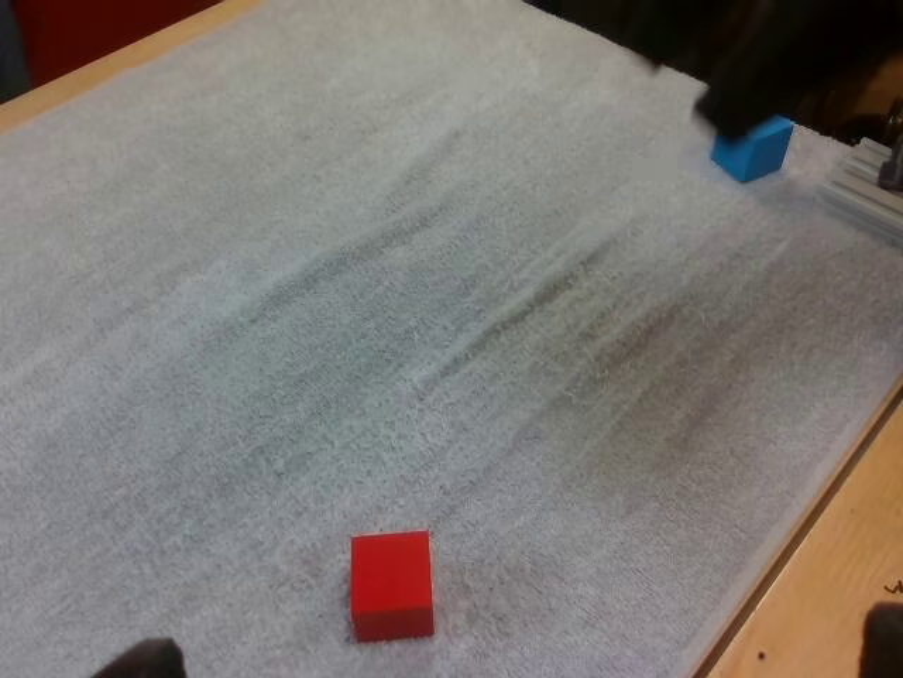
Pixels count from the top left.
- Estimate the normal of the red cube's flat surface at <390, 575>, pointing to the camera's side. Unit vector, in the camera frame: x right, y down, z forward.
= (-0.02, -0.62, -0.78)
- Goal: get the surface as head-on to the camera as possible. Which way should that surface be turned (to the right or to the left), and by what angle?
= turn it right by 5°
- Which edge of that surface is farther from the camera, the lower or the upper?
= upper
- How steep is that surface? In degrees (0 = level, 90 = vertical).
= 4°
